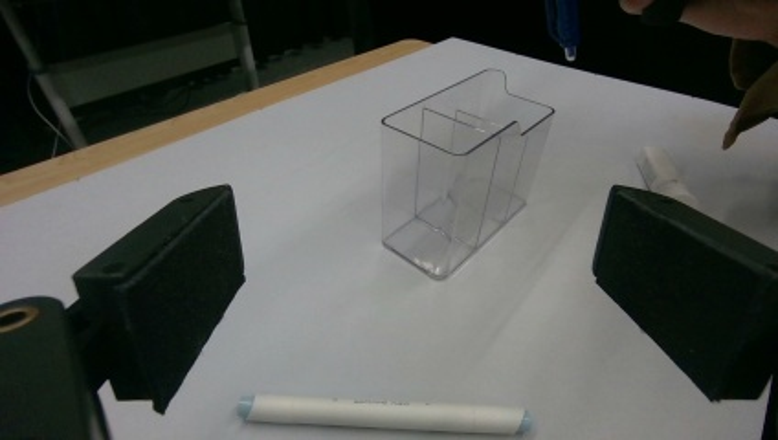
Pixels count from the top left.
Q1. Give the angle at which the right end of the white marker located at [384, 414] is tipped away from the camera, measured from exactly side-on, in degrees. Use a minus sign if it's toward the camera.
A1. -2

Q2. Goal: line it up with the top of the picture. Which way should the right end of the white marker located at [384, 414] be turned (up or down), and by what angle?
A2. Turn it up by 2 degrees.

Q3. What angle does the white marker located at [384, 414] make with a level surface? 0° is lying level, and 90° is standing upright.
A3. 1 degree.

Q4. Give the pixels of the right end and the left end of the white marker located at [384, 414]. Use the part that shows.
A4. [530, 417] and [238, 409]

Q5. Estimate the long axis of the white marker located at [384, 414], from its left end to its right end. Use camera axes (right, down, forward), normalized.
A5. (1.00, 0.02, -0.03)

